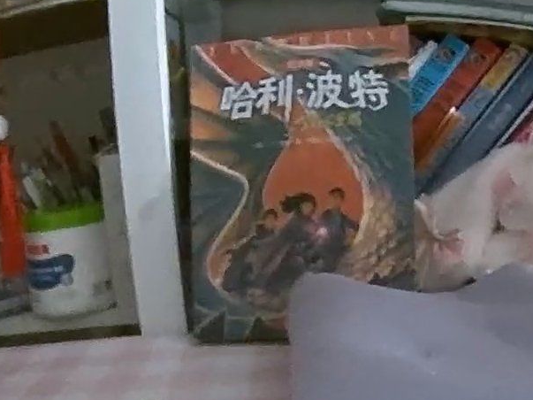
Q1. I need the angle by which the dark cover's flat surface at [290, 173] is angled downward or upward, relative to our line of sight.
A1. upward by 11°

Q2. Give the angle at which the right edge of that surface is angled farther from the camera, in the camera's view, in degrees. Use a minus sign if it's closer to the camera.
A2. -15

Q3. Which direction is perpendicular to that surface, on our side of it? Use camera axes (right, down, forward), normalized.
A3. (-0.28, -0.14, -0.95)

